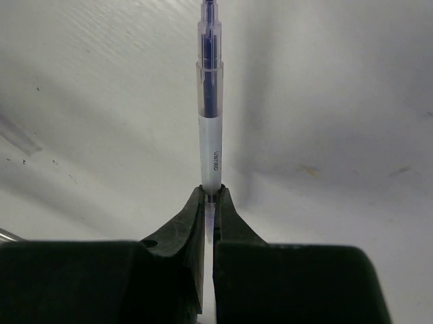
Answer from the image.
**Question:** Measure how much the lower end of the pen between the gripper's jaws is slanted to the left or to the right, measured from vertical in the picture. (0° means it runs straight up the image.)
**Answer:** 1° to the right.

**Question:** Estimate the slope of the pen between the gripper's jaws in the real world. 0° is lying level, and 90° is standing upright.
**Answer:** 0°.

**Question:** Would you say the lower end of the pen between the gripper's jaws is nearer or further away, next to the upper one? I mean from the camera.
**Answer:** Further away.

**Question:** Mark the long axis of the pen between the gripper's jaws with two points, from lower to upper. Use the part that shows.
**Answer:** x=211, y=202 and x=209, y=0

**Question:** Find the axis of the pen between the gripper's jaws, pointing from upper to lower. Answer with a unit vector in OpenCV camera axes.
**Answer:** [0.00, 0.73, 0.69]

